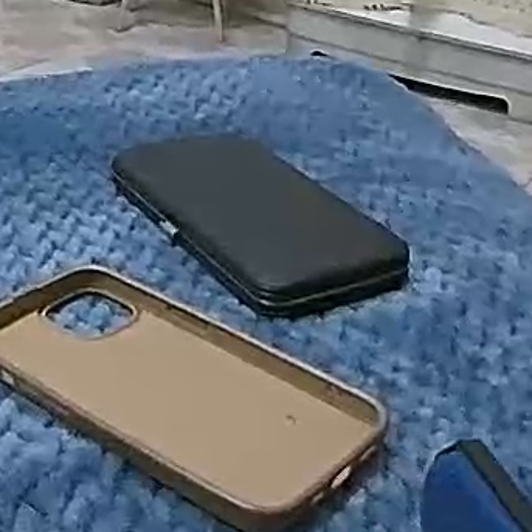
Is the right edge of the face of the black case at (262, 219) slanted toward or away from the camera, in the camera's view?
away from the camera
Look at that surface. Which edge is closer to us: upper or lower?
the lower edge
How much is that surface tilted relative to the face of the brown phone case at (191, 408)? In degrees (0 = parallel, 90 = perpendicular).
3°
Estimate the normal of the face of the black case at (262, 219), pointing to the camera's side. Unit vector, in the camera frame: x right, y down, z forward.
(0.08, -0.86, -0.50)
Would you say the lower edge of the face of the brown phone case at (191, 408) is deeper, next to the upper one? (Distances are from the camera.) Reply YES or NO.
NO
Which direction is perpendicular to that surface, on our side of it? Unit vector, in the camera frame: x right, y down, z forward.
(0.10, -0.88, -0.46)
